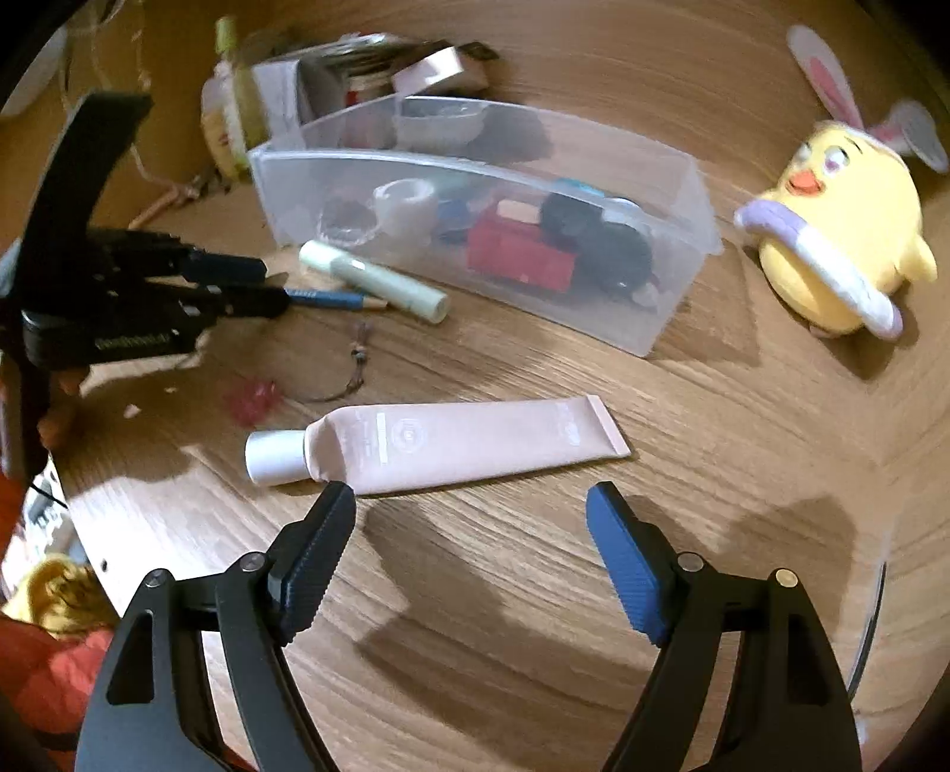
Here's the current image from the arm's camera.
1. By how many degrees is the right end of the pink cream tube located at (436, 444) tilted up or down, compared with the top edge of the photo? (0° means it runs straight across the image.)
up by 5 degrees
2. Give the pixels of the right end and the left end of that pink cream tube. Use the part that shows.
(626, 423) and (245, 456)
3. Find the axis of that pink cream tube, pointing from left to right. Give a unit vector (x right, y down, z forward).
[0.98, -0.07, 0.17]
